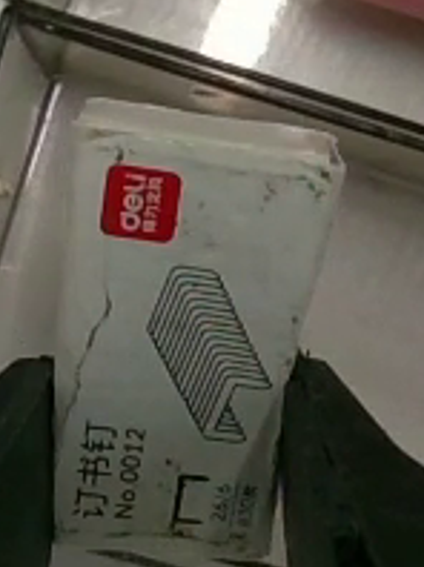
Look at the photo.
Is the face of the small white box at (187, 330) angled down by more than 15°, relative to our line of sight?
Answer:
Yep
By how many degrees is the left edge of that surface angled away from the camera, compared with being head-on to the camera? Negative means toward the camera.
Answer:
0
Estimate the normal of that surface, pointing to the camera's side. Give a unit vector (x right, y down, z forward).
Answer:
(0.02, 0.43, -0.90)
